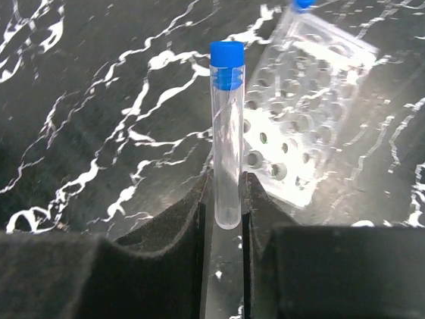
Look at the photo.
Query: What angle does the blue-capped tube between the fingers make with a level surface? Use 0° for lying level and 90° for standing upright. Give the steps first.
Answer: Ends: lower (227,229); upper (230,41)
Axis, upper to lower (right, down, forward): x=0.01, y=0.84, z=0.54
Up: x=-0.03, y=0.02, z=-1.00
Result: 32 degrees
